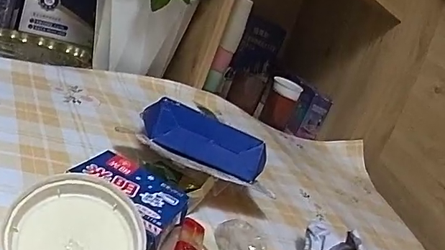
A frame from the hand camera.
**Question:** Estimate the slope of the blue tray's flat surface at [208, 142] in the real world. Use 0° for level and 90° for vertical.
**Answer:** 64 degrees.

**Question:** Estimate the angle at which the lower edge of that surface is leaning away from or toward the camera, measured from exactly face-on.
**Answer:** 4 degrees toward the camera.

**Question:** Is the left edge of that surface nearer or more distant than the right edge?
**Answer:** Nearer.

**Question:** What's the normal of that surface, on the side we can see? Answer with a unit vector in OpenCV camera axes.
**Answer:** x=0.22, y=-0.10, z=-0.97

